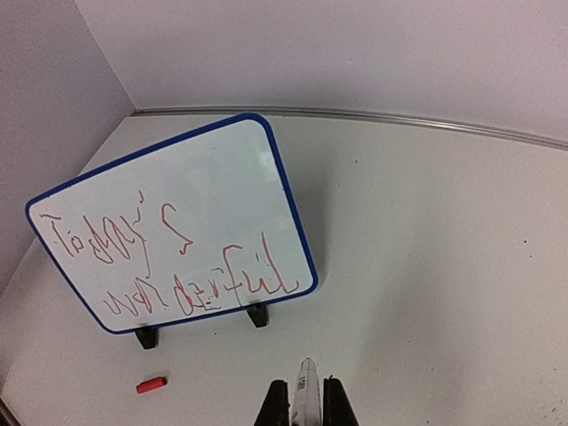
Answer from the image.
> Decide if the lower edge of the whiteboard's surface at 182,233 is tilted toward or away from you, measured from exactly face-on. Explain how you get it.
Normal (right, down, forward): x=0.03, y=0.48, z=-0.87
Result: away
